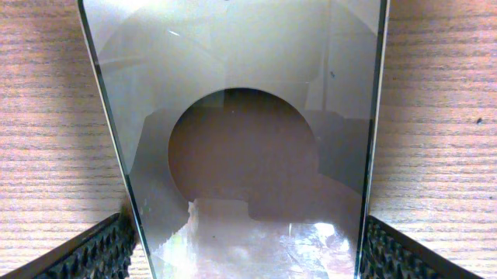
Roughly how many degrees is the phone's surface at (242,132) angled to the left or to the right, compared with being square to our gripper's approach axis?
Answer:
1° to the left
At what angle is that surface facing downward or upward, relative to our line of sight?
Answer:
19° downward
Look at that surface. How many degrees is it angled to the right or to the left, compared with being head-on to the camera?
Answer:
3° to the left
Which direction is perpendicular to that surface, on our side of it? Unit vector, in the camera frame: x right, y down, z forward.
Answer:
x=-0.03, y=0.34, z=-0.94
